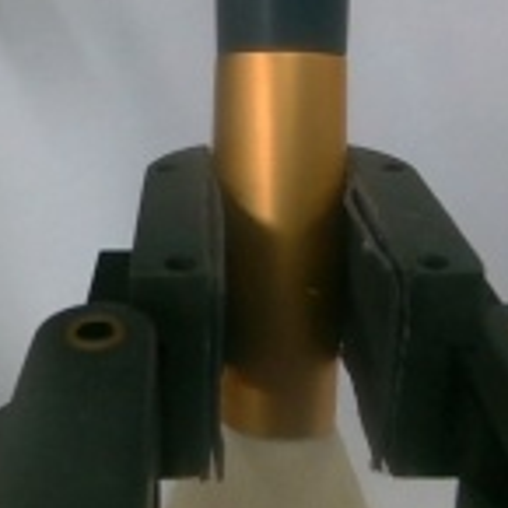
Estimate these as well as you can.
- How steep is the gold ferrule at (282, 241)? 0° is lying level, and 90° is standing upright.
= 39°
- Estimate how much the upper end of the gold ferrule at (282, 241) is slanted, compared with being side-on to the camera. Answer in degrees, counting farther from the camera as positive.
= -12
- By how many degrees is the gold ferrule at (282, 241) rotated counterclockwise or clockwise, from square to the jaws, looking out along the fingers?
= 0°
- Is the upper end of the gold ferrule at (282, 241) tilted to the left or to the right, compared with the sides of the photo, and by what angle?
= 1° to the right
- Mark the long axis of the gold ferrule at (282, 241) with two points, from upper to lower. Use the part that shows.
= (285, 54) and (278, 437)
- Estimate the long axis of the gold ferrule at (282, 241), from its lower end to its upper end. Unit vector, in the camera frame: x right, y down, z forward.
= x=0.02, y=-0.98, z=-0.22
